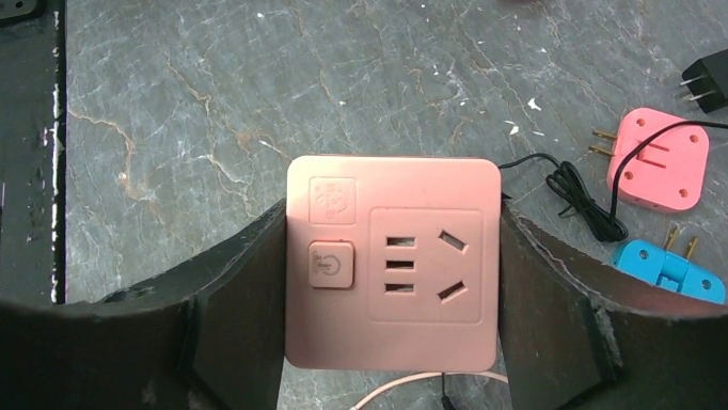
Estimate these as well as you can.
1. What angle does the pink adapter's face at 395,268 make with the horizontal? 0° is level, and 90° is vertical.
12°.
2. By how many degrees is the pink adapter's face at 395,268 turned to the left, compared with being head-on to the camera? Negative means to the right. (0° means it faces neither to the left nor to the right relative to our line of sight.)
1
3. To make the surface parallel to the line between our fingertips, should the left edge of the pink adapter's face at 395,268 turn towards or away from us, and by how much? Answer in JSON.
{"turn": "towards", "degrees": 1}
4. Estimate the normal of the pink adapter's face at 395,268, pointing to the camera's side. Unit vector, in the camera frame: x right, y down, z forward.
x=-0.09, y=0.01, z=-1.00
